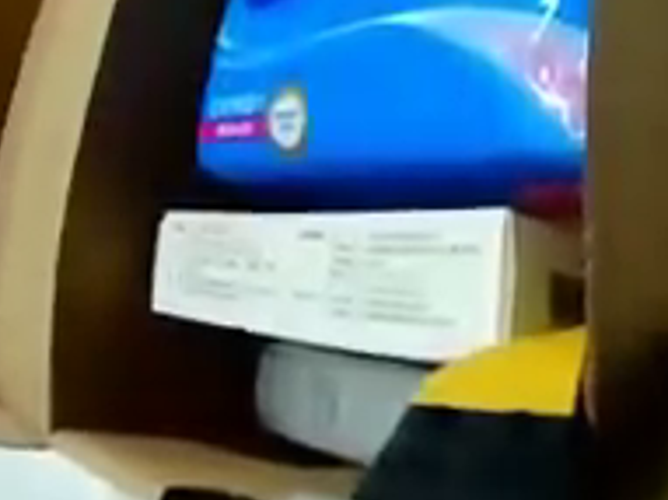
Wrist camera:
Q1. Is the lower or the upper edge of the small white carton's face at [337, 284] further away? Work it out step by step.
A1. Normal (right, down, forward): (-0.70, -0.21, -0.68)
Result: Upper.

